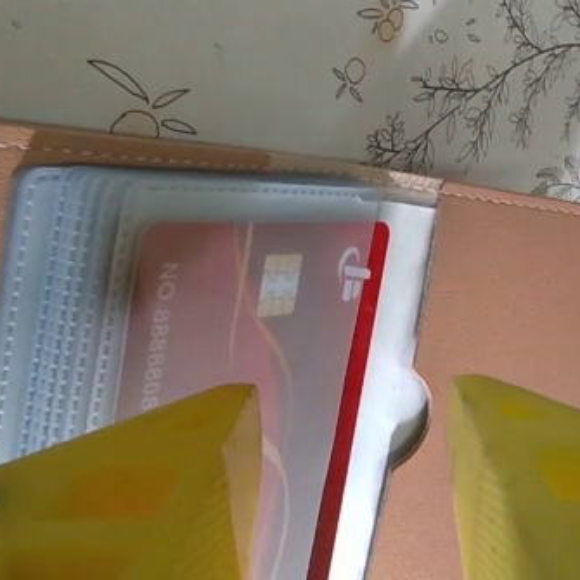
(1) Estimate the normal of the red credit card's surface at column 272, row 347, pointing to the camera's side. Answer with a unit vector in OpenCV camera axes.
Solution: x=0.61, y=0.33, z=-0.72
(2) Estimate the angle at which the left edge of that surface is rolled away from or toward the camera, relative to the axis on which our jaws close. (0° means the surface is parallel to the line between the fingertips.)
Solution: Toward the camera by 42 deg.
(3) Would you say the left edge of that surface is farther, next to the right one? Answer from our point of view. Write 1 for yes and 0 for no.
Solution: 0
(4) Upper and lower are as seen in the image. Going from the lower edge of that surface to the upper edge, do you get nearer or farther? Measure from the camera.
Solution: Nearer.
